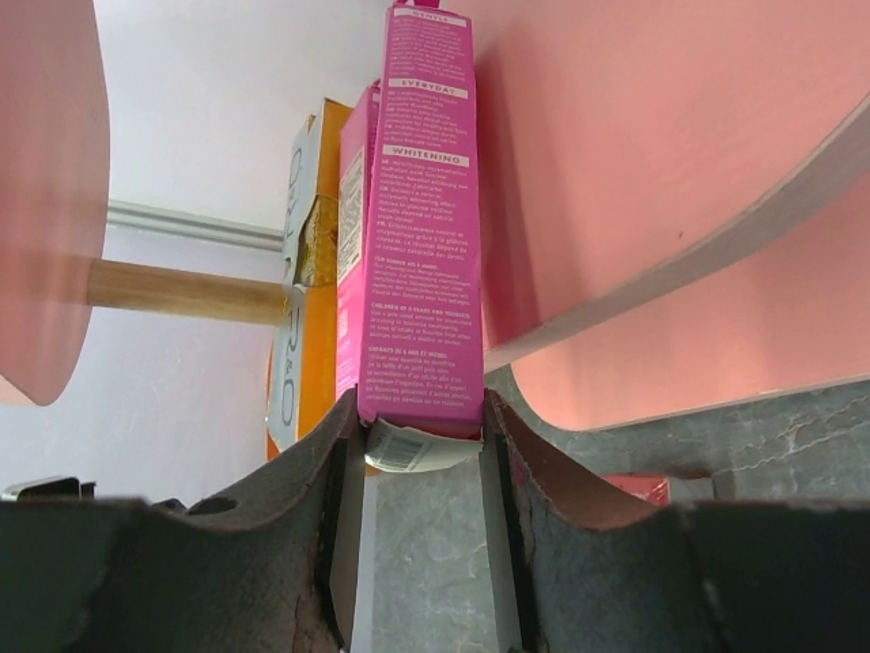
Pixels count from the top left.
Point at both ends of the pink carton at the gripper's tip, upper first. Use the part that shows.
<429, 5> and <419, 470>
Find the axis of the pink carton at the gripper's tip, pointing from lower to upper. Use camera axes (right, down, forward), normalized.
(0.01, -0.91, 0.42)
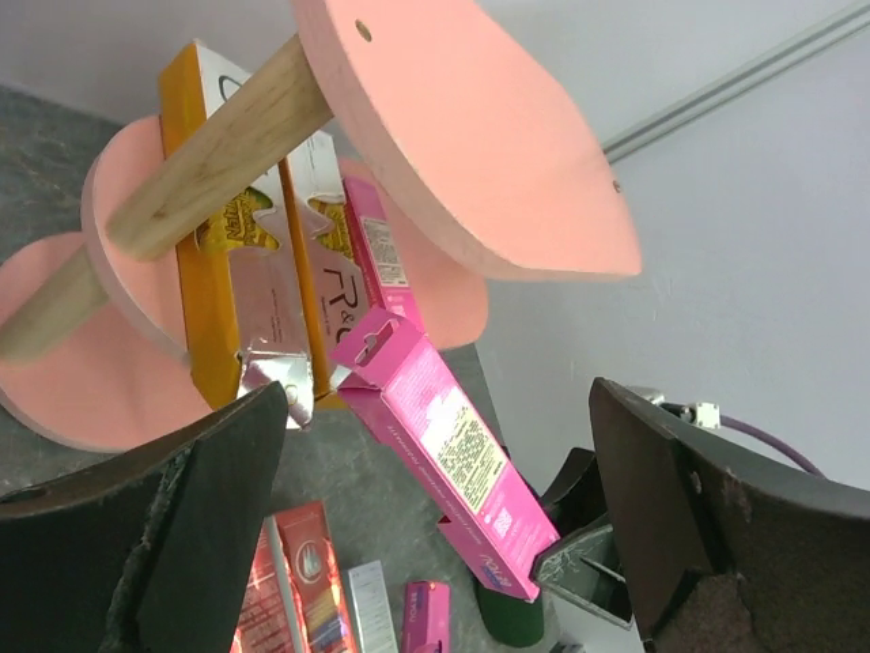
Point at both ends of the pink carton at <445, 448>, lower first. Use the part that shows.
<545, 590> and <355, 319>
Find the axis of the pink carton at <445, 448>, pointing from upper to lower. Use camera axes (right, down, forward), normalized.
(0.49, 0.78, 0.40)
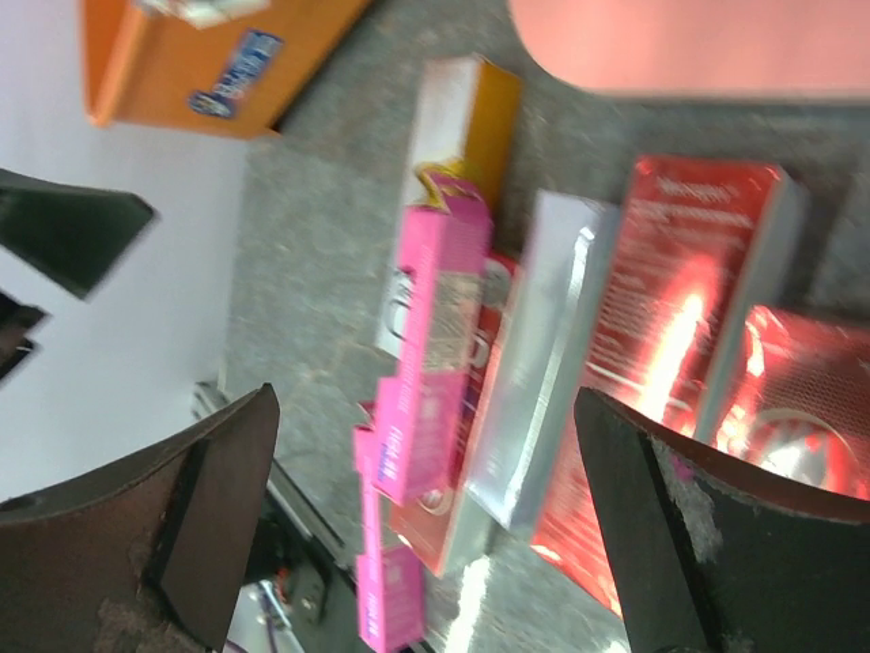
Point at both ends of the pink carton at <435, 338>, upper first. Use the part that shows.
<459, 173> and <410, 505>
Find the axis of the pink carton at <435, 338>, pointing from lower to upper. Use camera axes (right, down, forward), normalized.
(0.15, -0.97, -0.18)
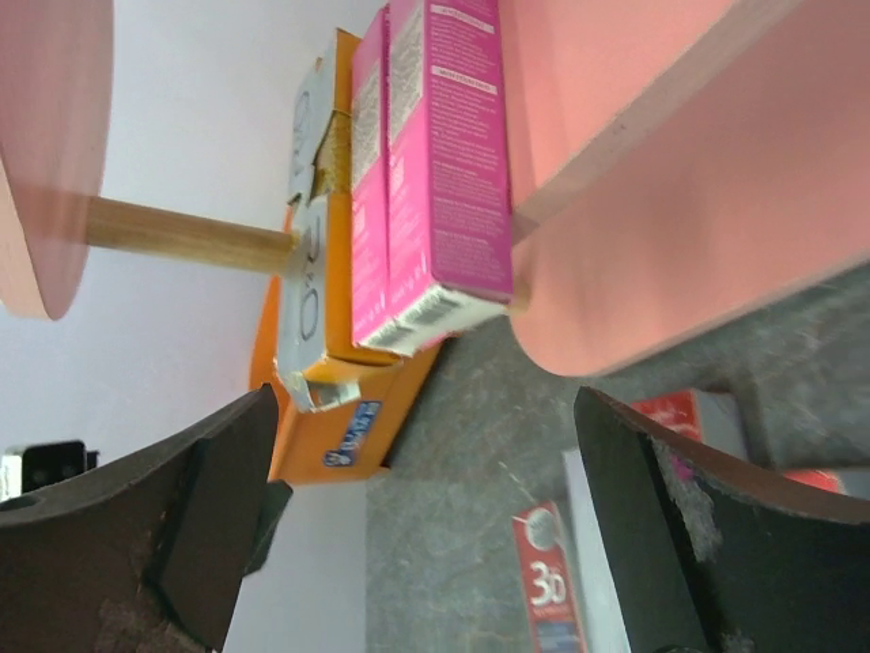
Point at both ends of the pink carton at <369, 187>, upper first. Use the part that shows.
<368, 7> and <370, 344>
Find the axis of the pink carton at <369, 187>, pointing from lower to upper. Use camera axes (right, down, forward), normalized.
(-0.04, -0.95, 0.32)
